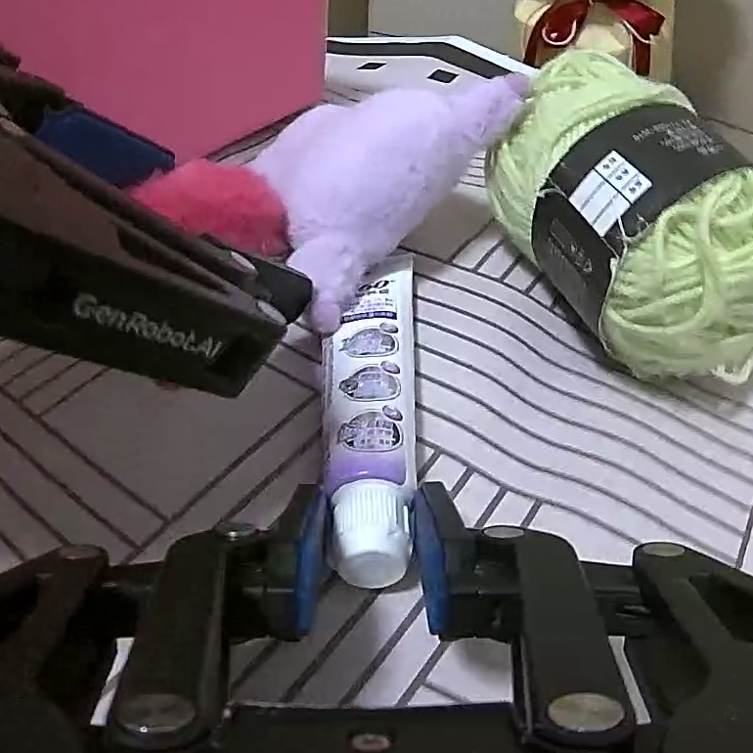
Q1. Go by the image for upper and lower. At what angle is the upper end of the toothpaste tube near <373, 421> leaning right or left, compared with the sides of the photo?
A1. right by 2°

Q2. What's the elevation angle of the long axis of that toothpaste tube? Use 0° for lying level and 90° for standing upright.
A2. 7°

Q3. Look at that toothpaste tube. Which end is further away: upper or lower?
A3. the upper end

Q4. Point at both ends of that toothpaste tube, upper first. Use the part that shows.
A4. <378, 254> and <368, 588>

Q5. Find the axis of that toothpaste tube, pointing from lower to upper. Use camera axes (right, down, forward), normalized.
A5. x=0.02, y=-0.57, z=0.82

